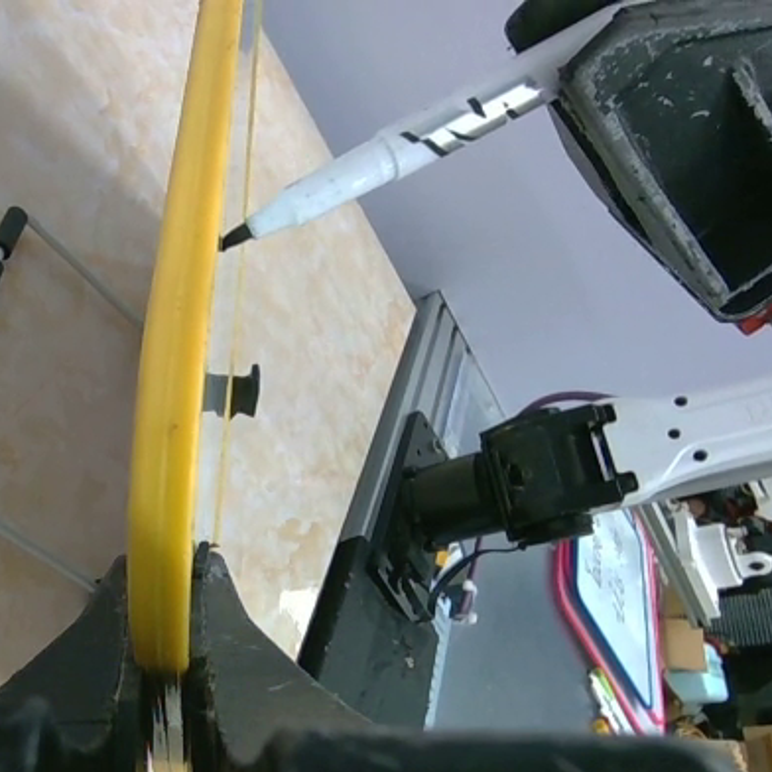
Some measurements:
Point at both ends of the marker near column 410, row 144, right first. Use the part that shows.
column 650, row 10 and column 221, row 249
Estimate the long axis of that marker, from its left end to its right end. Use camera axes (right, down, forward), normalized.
(0.89, -0.45, 0.10)
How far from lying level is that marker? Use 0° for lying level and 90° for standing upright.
62 degrees.
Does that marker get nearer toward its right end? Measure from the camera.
No.
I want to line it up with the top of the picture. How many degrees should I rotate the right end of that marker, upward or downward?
Turn it down by 29 degrees.
